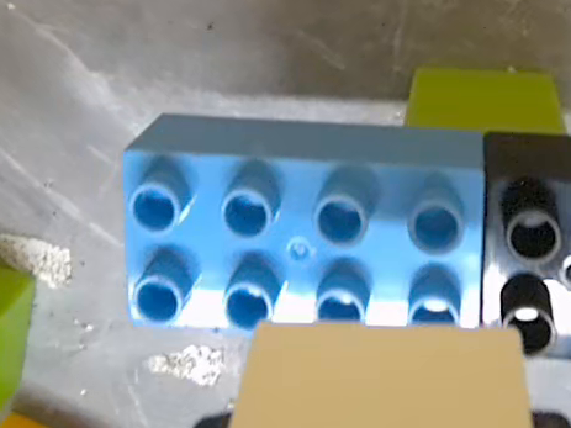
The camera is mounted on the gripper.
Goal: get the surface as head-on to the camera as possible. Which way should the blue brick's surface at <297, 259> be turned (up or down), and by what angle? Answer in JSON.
{"turn": "up", "degrees": 24}
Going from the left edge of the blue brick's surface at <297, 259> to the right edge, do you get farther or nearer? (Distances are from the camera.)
Nearer.
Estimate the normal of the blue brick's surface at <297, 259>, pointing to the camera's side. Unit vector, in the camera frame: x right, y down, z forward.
[-0.16, 0.37, -0.92]
